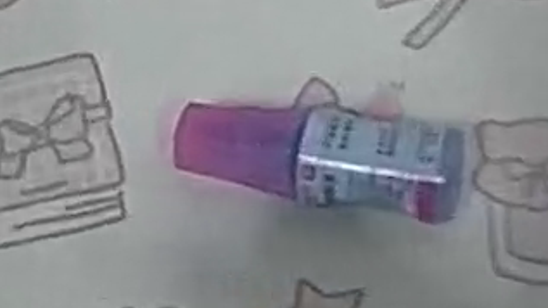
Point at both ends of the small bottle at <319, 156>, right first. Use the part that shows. <464, 176> and <174, 133>
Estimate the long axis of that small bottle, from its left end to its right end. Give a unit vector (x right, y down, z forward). [0.93, 0.14, -0.34]
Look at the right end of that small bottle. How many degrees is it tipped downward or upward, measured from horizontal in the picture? 8 deg downward
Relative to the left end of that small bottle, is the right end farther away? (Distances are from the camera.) nope
